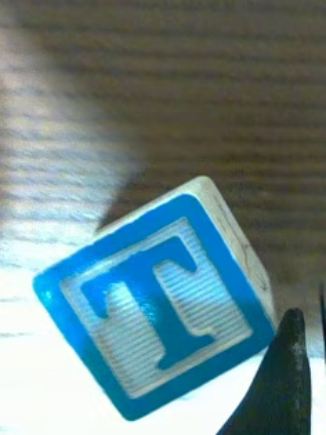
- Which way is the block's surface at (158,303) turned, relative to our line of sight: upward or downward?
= Downward
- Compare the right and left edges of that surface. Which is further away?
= The left edge
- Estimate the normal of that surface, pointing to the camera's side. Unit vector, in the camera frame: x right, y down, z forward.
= (-0.17, 0.12, -0.98)
